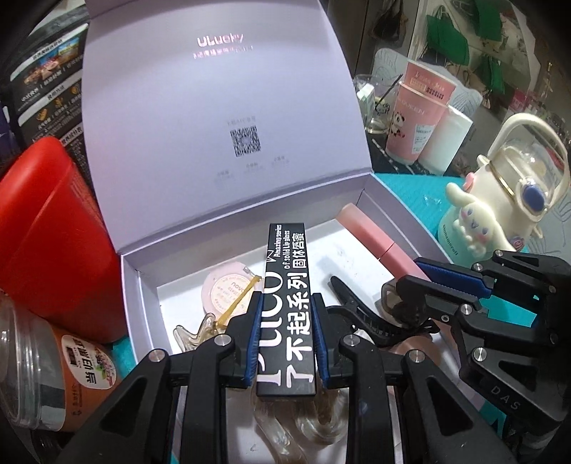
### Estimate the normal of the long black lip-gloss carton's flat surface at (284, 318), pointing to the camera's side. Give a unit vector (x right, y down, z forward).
(-0.02, -0.71, -0.70)

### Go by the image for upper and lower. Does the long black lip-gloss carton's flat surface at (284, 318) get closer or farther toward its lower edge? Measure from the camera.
Closer.

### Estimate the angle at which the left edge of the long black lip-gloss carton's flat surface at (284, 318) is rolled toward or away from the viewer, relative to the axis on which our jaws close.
Away by 2 degrees.

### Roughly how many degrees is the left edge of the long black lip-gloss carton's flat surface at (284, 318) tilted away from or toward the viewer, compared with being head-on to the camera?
Away by 1 degree.

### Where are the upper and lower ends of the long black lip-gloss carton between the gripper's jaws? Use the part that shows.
(285, 223) and (288, 399)

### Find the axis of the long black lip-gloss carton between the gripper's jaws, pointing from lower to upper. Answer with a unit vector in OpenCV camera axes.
(-0.01, -0.70, 0.72)

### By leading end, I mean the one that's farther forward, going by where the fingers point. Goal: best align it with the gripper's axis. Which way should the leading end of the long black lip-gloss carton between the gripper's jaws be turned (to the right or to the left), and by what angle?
0 degrees.

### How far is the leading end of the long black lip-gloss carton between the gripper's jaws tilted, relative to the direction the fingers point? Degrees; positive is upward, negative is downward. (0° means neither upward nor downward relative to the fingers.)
31

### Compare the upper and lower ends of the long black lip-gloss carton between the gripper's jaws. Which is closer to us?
Lower.

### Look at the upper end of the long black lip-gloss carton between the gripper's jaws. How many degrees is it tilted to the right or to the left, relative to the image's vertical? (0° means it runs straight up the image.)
Left by 1 degree.

